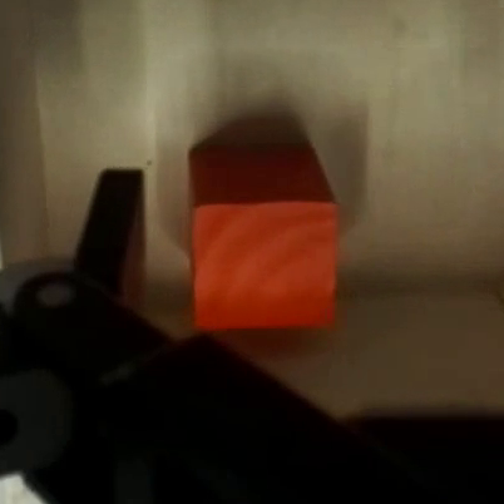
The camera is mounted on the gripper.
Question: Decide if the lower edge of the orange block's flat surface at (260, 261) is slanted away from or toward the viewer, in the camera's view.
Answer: Away

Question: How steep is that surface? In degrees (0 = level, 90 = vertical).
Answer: 3 degrees

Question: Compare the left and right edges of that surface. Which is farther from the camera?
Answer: Right

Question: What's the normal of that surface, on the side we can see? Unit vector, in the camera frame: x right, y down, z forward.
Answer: (0.13, 0.46, -0.88)

